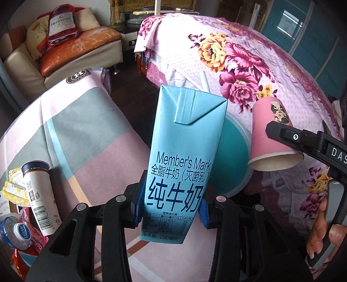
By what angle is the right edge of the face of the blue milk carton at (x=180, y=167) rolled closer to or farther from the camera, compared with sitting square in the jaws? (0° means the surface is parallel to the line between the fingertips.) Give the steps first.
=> Normal (right, down, forward): [0.04, 0.18, -0.98]
Line between the fingertips: [1.00, 0.01, 0.04]
Result: 0°
